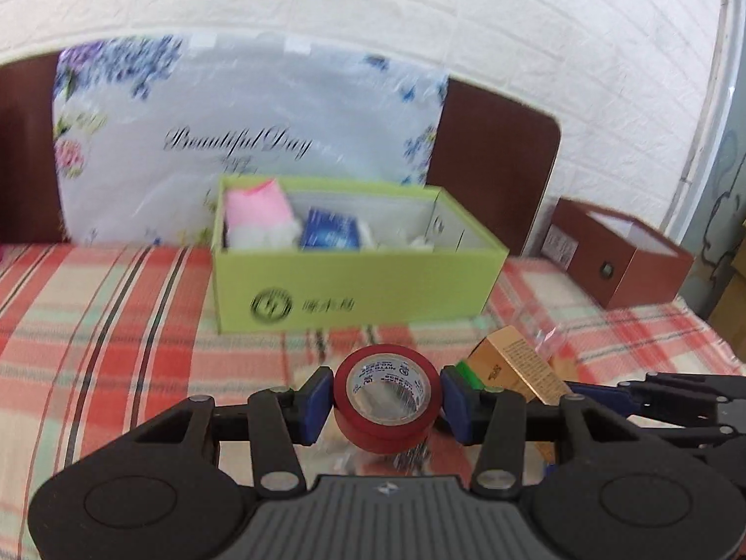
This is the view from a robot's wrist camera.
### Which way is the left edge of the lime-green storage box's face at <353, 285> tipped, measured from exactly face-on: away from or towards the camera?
towards

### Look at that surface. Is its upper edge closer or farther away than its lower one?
closer

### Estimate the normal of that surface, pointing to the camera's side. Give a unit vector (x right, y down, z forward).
[0.31, 0.61, -0.73]

